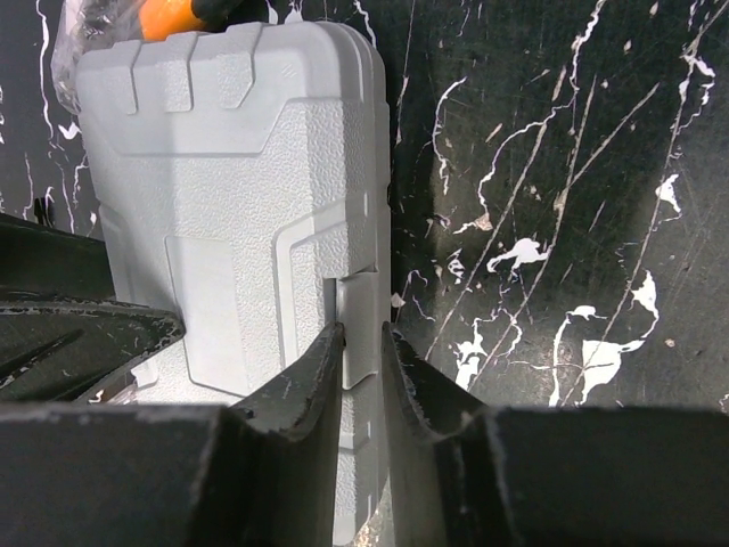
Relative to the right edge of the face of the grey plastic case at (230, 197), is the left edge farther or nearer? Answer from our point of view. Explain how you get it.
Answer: Normal (right, down, forward): [-0.41, 0.29, -0.87]
Result: farther
